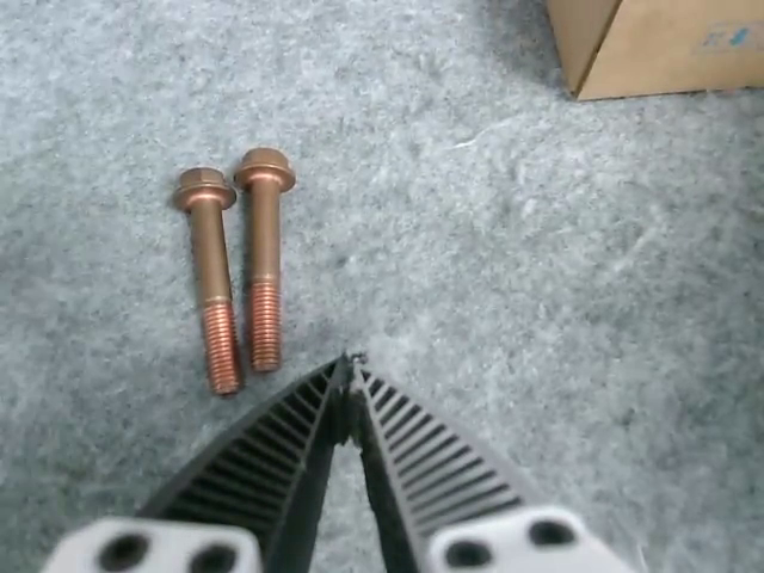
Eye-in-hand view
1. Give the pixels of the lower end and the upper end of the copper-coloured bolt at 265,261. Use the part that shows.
265,371 and 264,148
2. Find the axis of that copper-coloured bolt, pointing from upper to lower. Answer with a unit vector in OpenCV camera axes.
[0.07, 0.96, -0.29]
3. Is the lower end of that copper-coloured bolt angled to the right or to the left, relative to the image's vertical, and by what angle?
0°
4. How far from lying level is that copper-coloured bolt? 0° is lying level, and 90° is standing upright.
5°
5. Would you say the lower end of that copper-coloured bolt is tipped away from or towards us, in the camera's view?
Towards us
